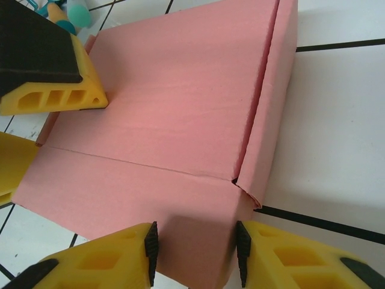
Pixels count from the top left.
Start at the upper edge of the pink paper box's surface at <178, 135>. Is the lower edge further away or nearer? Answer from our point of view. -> Nearer
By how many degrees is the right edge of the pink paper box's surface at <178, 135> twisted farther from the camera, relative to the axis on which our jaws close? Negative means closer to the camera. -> -25
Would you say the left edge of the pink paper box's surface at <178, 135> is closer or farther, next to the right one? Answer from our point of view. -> Farther
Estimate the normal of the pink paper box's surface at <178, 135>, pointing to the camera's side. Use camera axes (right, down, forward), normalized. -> x=-0.45, y=-0.37, z=-0.81
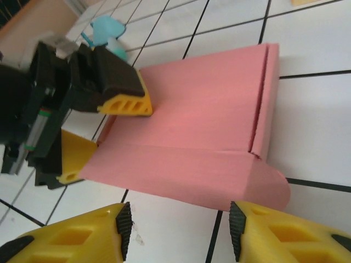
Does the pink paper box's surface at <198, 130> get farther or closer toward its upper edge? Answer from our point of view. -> Farther
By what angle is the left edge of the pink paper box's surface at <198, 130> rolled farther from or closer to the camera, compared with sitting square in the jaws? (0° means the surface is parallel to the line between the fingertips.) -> 27 degrees farther
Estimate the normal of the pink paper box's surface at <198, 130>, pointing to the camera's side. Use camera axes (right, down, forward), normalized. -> x=-0.47, y=-0.54, z=-0.70
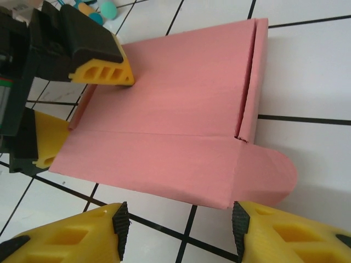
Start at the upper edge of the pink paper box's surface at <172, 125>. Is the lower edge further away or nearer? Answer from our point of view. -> Nearer
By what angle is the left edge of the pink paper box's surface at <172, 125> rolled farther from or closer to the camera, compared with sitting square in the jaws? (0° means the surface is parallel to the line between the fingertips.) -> 23 degrees farther
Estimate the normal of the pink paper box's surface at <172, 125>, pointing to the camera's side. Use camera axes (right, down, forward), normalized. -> x=-0.41, y=-0.49, z=-0.77
